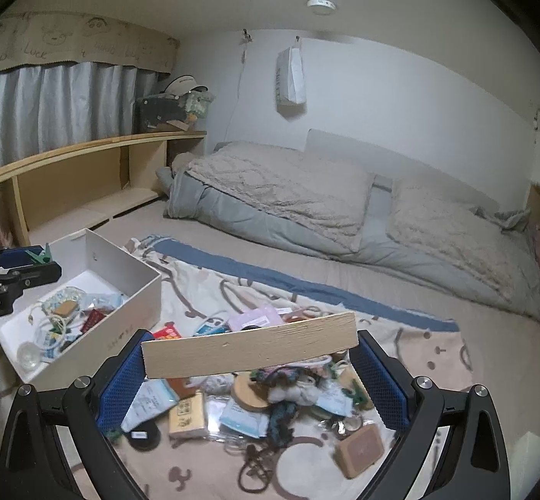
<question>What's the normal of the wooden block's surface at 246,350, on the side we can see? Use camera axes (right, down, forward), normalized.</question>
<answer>(0.12, -0.34, -0.93)</answer>
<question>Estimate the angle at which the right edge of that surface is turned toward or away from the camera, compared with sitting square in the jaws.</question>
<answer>away by 3°</answer>
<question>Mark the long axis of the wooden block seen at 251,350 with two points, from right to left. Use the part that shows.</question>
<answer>358,327 and 143,361</answer>
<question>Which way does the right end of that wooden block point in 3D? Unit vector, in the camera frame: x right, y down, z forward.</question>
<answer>(0.98, -0.13, 0.17)</answer>
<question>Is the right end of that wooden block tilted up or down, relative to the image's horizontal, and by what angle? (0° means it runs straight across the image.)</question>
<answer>up by 9°</answer>
